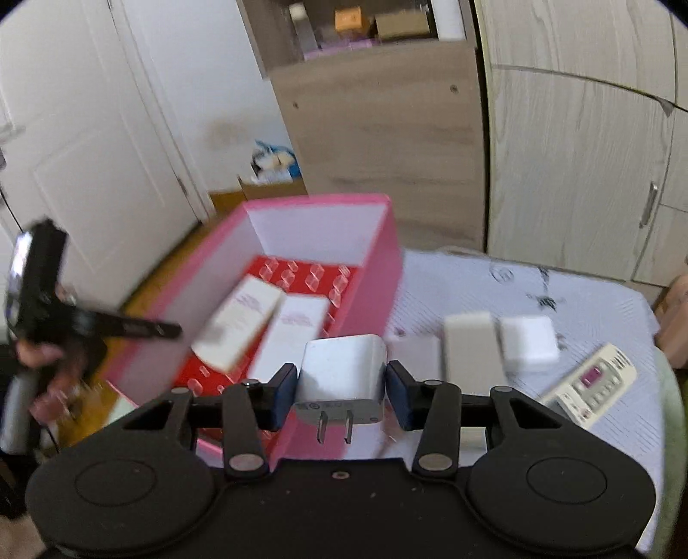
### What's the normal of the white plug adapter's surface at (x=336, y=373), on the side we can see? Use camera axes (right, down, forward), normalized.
x=-0.26, y=-0.74, z=-0.62

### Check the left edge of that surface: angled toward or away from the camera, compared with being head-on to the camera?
away from the camera

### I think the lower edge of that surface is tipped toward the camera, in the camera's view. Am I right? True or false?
true

